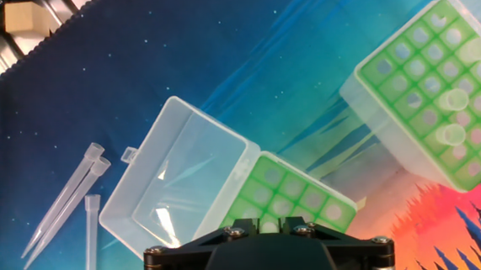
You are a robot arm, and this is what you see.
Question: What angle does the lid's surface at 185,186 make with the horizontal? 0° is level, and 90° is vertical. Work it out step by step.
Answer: Normal (right, down, forward): (-0.11, -0.01, -0.99)
Up: (-0.12, -0.01, -0.99)
Result: 1°

